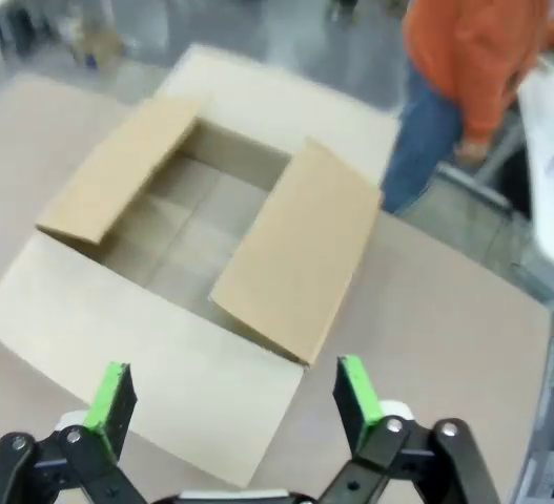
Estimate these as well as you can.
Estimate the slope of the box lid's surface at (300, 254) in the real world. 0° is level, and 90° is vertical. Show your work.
Normal (right, down, forward): (0.40, -0.30, -0.87)
Up: (0.16, -0.45, -0.88)
Result: 16 deg
